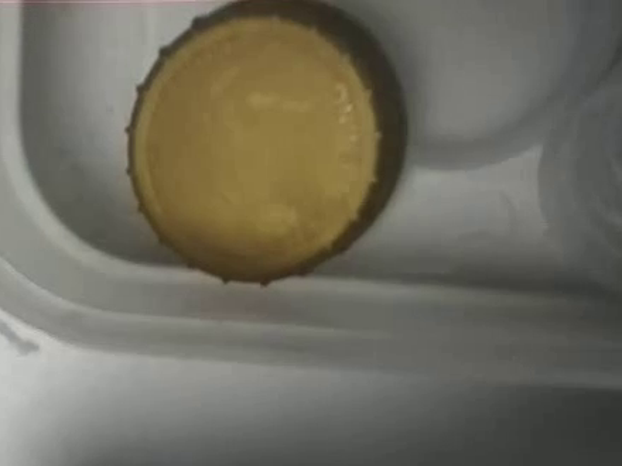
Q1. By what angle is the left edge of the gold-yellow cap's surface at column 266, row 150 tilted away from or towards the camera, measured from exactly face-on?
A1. 9° away from the camera

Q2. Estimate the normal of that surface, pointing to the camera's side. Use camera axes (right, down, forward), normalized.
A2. x=-0.11, y=0.20, z=-0.97

